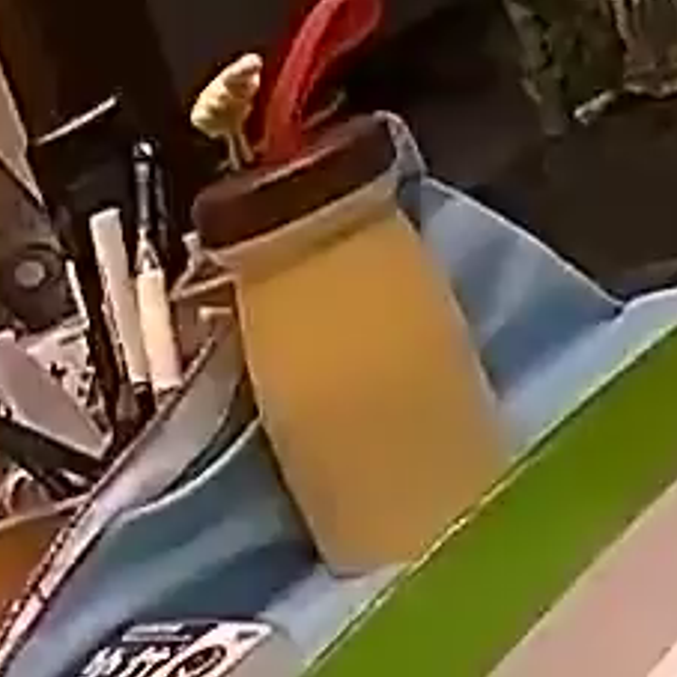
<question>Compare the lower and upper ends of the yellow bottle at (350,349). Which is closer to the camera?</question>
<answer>the upper end</answer>
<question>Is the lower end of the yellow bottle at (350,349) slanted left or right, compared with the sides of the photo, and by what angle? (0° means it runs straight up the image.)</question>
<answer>19° right</answer>
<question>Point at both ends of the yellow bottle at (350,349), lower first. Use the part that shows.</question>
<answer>(425,552) and (282,146)</answer>
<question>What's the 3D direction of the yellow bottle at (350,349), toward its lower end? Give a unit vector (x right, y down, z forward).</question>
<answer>x=0.37, y=0.91, z=0.19</answer>
